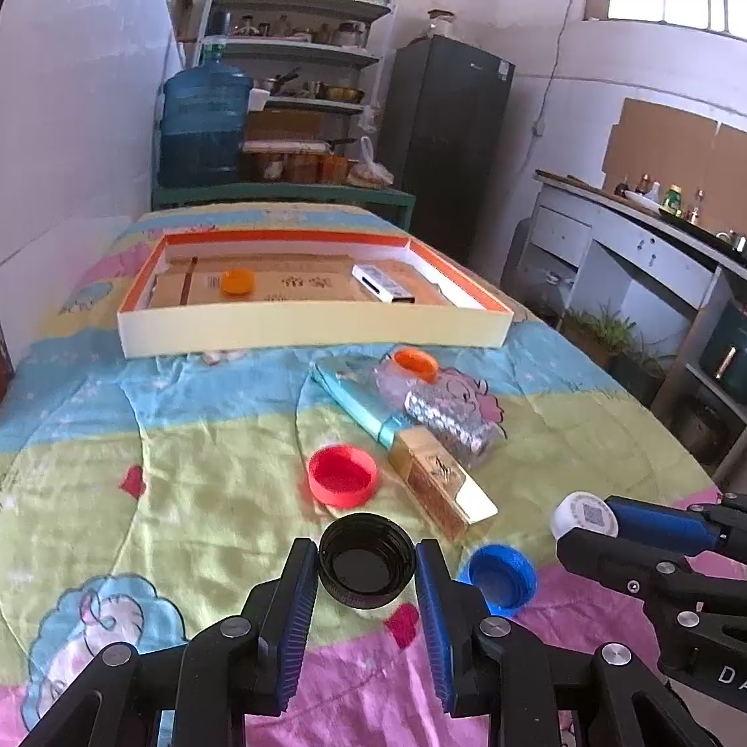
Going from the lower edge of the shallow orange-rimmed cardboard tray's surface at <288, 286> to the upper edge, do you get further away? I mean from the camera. yes
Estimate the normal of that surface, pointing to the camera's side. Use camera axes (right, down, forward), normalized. [0.16, -0.86, -0.48]
